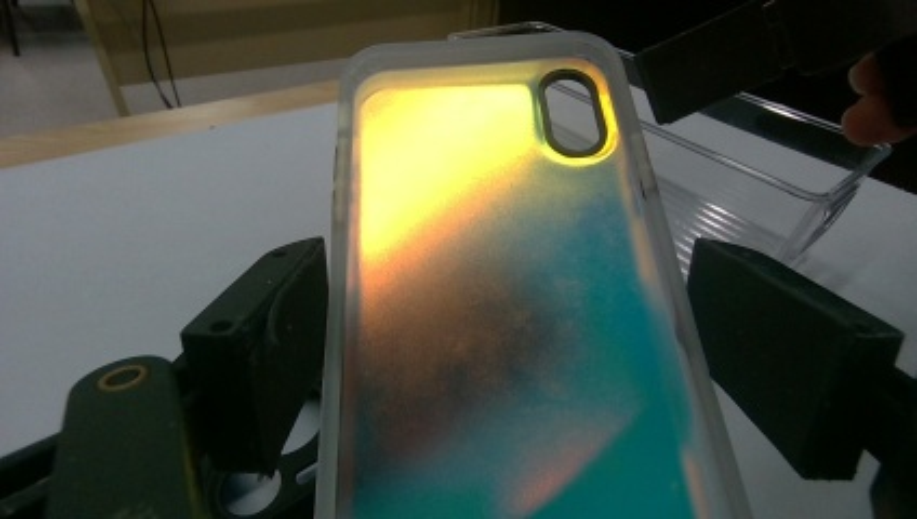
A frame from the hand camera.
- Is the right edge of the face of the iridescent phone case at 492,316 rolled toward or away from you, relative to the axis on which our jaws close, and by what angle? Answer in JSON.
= {"direction": "toward", "degrees": 3}
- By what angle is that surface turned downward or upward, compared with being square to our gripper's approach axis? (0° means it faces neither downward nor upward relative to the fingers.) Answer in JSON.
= {"direction": "up", "degrees": 40}
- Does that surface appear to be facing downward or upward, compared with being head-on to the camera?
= Up
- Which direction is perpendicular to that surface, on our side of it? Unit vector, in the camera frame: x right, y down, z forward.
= x=-0.06, y=-0.39, z=-0.92
